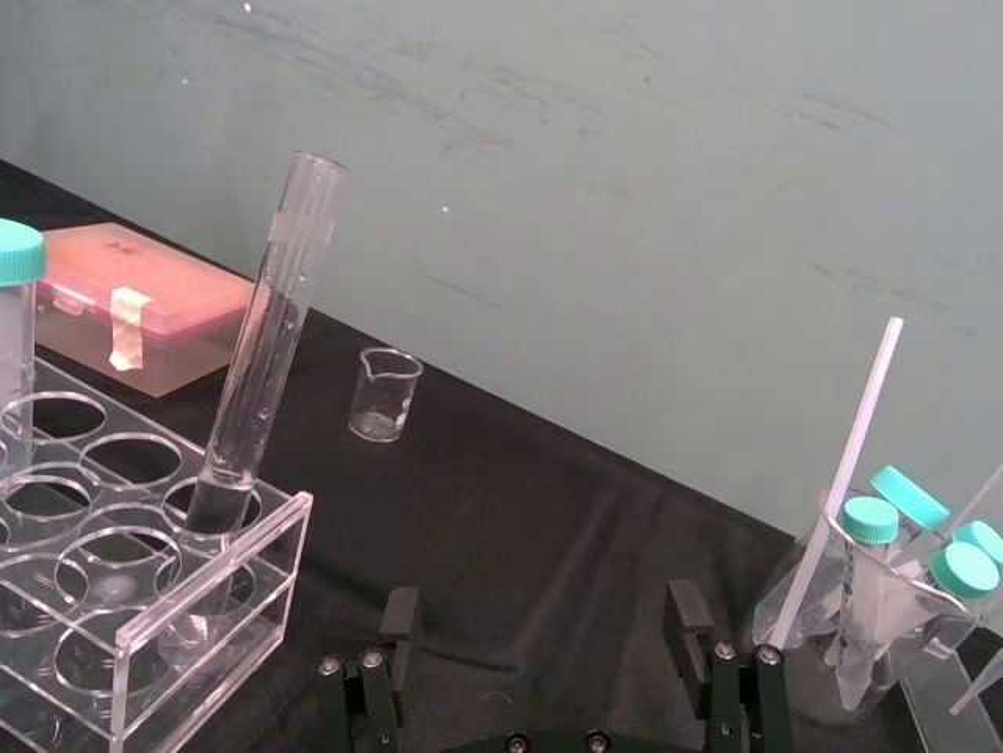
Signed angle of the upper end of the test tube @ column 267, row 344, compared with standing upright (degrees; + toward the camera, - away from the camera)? -24
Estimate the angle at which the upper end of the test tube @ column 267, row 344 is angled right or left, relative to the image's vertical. 17° right
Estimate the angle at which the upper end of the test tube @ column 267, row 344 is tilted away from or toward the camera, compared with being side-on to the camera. 4° toward
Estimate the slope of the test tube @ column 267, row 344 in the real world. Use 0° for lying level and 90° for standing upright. 65°
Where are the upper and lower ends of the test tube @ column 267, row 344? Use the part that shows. column 324, row 158 and column 209, row 534
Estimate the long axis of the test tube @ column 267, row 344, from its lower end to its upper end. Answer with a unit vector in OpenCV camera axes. (0.30, -0.95, -0.01)
